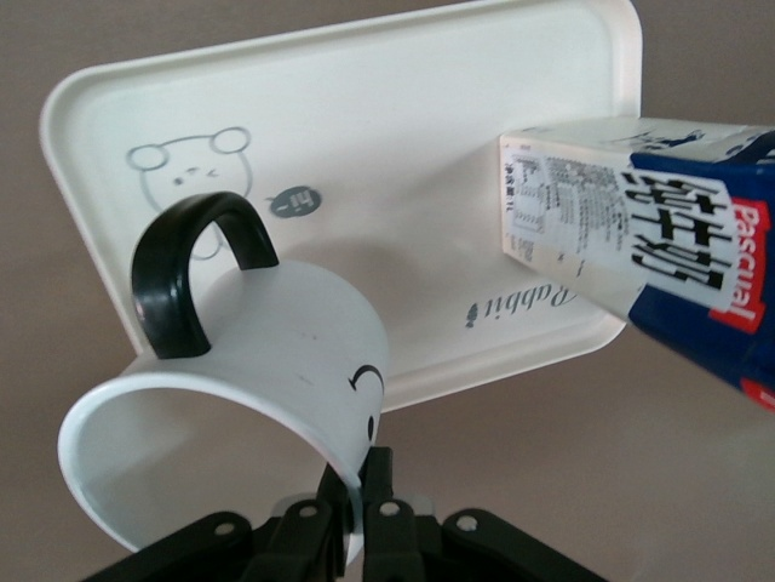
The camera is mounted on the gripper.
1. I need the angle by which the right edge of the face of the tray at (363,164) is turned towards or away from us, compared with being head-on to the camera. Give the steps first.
Normal (right, down, forward): x=0.21, y=0.35, z=-0.91
Result: 9° away from us
